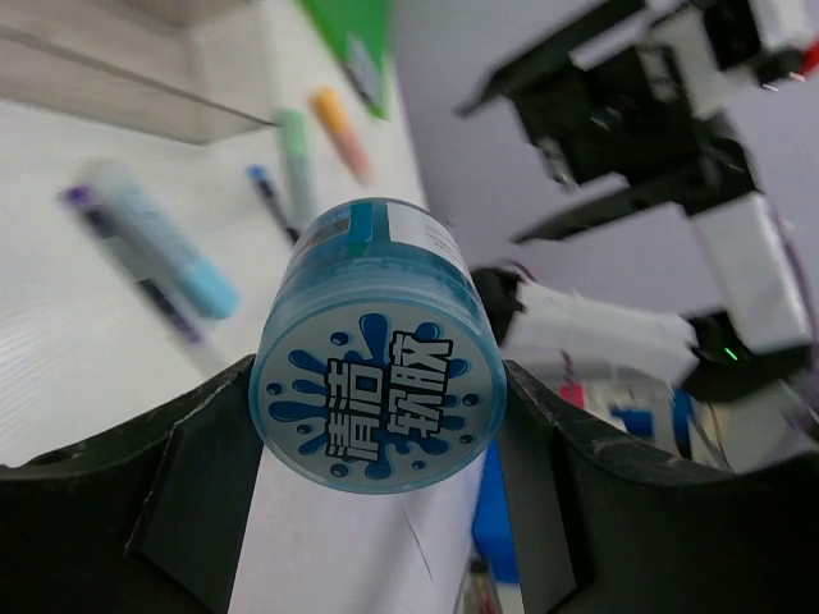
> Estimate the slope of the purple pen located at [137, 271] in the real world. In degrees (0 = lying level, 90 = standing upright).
1 degree.
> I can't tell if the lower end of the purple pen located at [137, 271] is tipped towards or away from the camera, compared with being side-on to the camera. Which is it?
Away.
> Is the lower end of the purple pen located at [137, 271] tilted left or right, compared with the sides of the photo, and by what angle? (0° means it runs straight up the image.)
38 degrees right.
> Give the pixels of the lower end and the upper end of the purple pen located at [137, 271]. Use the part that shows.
[196, 345] and [72, 188]
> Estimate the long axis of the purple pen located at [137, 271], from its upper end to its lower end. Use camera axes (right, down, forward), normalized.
x=0.31, y=0.74, z=0.59
